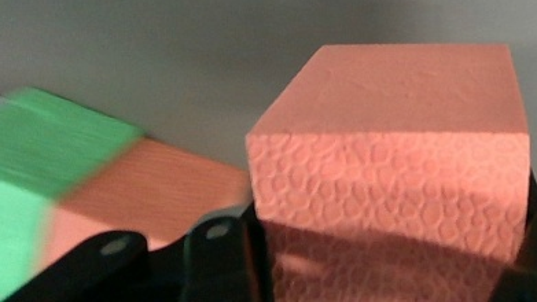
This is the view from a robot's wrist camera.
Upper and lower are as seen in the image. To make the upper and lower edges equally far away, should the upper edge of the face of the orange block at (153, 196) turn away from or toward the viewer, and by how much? turn it 49° toward the viewer
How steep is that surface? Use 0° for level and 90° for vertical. 87°
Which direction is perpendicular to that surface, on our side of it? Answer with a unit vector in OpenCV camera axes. (0.16, -0.79, -0.58)
